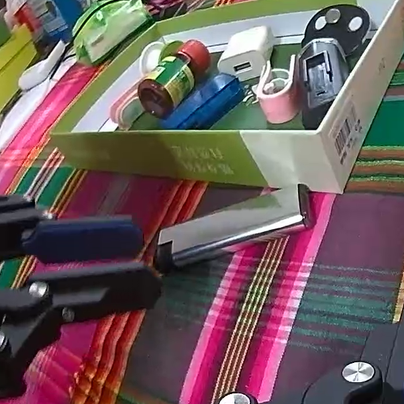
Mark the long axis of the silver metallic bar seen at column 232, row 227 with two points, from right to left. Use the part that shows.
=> column 313, row 200 and column 153, row 256
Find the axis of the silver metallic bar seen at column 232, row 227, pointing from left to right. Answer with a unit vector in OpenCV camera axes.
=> (0.88, -0.31, -0.37)
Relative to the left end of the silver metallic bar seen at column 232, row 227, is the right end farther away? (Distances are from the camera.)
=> no
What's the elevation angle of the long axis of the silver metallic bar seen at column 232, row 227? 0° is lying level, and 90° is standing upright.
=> 1 degree
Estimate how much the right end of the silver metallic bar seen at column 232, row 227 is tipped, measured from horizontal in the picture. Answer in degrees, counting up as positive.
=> 19
